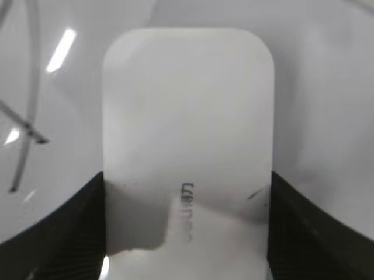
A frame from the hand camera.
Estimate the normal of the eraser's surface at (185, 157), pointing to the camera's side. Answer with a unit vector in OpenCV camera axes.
x=-0.03, y=0.17, z=-0.99

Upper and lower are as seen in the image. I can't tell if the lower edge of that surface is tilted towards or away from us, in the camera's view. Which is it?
away from us

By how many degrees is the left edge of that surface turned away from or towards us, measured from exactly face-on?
2° away from us

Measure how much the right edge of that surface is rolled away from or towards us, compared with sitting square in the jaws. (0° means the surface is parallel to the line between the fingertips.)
3° towards us

